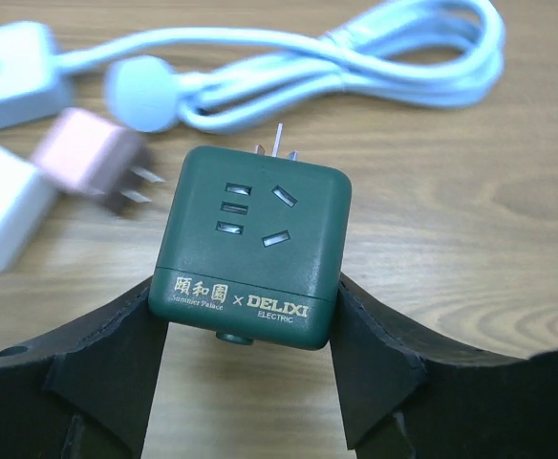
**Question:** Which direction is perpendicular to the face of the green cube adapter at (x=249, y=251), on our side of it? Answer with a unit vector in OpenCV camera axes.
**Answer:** (0.04, -0.19, -0.98)

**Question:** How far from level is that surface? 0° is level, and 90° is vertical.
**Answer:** 3°.

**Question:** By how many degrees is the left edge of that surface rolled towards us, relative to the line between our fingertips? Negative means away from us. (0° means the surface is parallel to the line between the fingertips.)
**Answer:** 0

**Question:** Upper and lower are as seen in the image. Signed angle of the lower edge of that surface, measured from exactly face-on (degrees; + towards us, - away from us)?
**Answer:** 7

